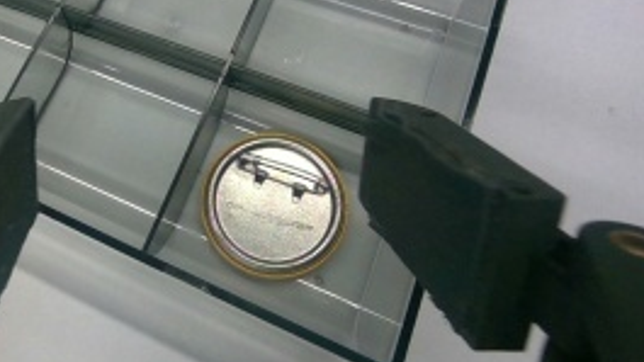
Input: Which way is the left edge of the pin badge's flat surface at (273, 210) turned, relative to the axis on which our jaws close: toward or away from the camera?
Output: away
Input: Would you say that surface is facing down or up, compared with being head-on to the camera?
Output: up
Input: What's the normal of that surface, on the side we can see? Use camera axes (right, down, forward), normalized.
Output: (0.15, -0.24, -0.96)
